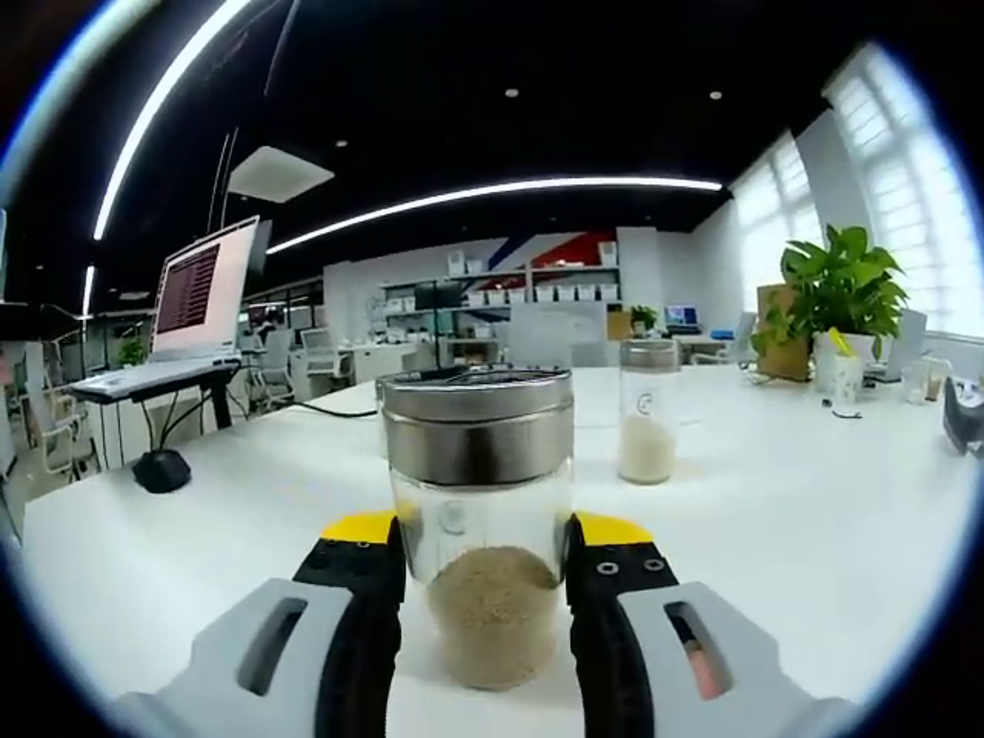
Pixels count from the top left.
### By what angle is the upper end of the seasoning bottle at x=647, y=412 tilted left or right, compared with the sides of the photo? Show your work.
Ends: upper x=645, y=340; lower x=644, y=483
Result: 0 deg

